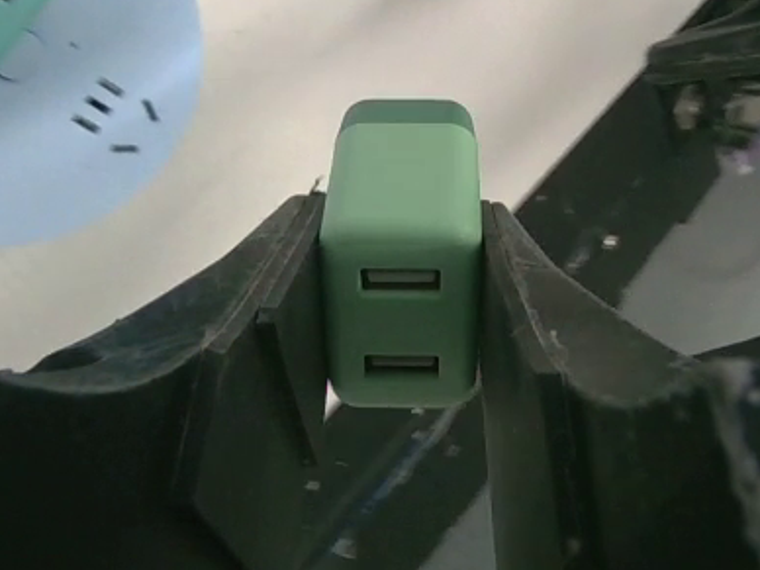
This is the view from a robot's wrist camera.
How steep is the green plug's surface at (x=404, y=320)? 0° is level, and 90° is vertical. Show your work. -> Normal (right, down, forward): [-0.12, 0.55, -0.83]
Up: [0.63, 0.34, -0.70]
Result: 46°
